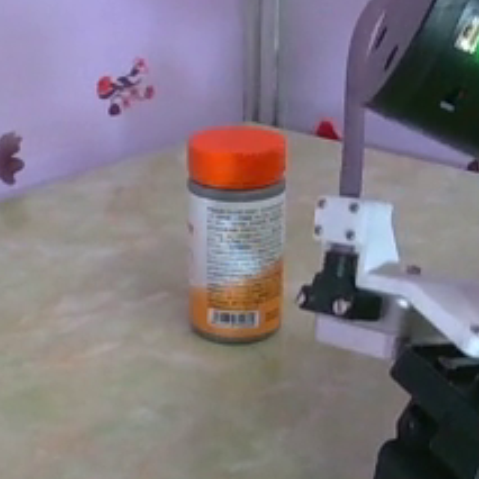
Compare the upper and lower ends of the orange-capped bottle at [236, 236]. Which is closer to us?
the upper end

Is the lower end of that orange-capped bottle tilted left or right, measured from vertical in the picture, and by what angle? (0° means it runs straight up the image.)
2 deg left

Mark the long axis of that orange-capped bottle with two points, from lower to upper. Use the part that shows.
[232, 342] and [241, 126]

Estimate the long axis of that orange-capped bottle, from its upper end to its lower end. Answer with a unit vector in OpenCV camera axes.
[-0.04, 0.94, 0.35]

